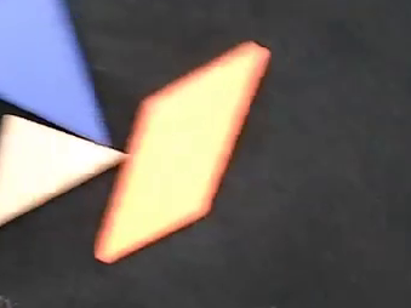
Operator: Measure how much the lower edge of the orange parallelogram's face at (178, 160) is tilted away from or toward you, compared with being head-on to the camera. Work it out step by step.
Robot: Normal (right, down, forward): (0.35, 0.10, -0.93)
Result: away by 6 degrees
